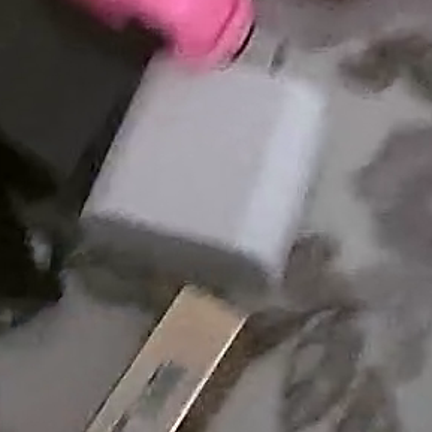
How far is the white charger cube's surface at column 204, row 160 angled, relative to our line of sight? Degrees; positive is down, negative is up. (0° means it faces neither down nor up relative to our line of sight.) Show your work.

Normal (right, down, forward): x=-0.14, y=-0.42, z=-0.90
Result: -28

